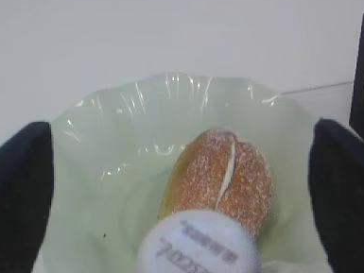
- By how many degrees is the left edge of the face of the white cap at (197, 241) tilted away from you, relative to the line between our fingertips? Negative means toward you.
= 2
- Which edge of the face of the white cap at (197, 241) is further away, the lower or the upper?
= The upper edge
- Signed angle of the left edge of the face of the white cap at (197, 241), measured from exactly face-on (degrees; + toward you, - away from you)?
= 0
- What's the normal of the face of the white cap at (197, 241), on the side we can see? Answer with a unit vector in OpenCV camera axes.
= [-0.02, -0.79, -0.61]
